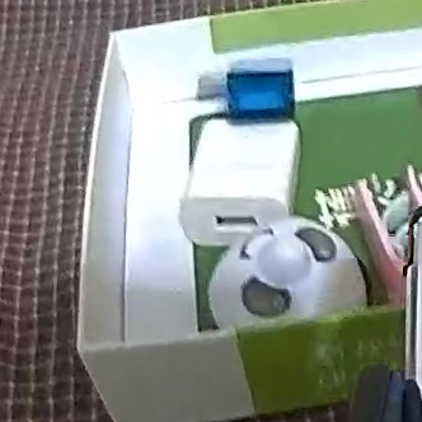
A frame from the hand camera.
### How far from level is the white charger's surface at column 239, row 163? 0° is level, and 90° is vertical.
2 degrees

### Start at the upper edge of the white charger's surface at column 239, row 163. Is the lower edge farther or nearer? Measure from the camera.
nearer

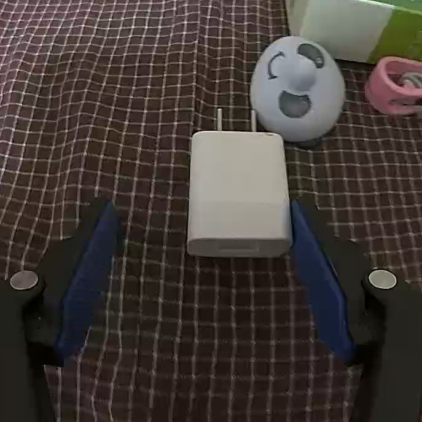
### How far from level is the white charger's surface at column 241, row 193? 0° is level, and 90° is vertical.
3 degrees

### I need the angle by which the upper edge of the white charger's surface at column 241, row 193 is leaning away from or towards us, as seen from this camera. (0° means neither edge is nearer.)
away by 24 degrees

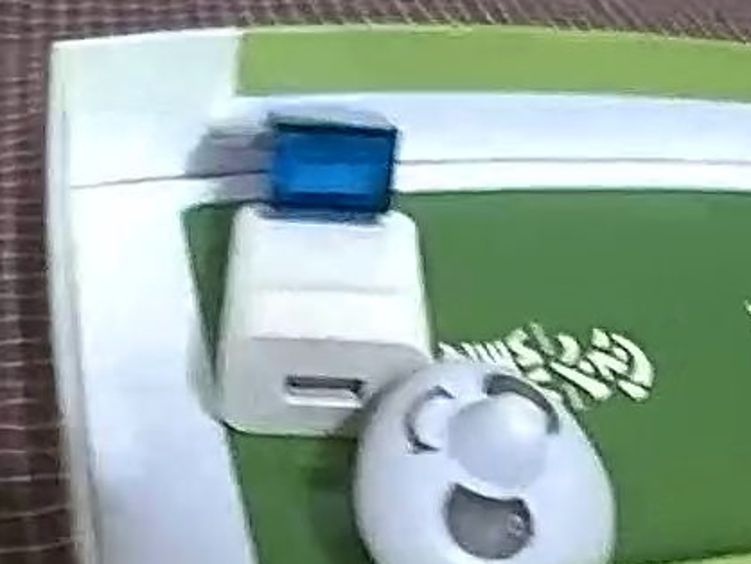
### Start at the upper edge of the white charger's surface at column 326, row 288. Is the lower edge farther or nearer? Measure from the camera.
nearer

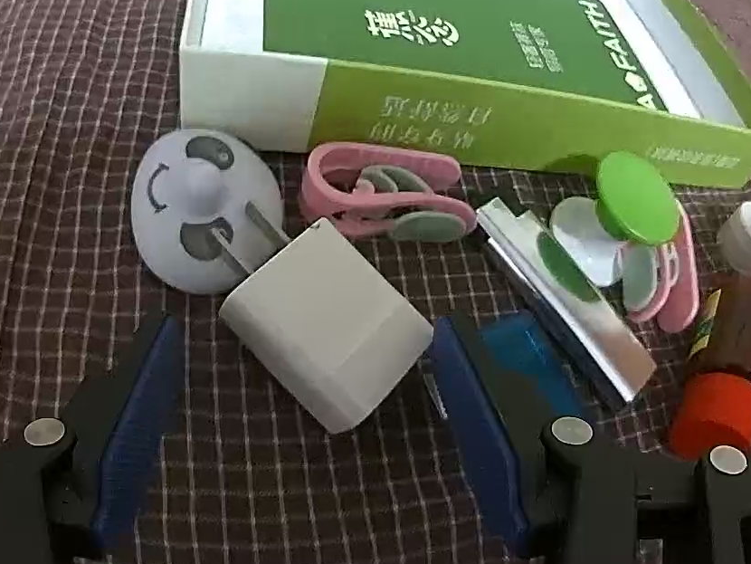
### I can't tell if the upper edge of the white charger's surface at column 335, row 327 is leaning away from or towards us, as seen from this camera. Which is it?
away

